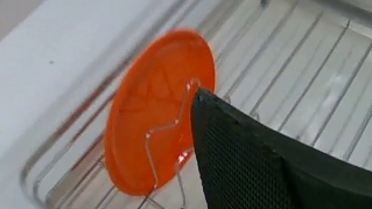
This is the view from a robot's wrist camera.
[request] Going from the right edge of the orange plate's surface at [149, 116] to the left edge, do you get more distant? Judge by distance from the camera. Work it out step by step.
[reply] Normal (right, down, forward): (0.81, 0.33, -0.48)
Result: no
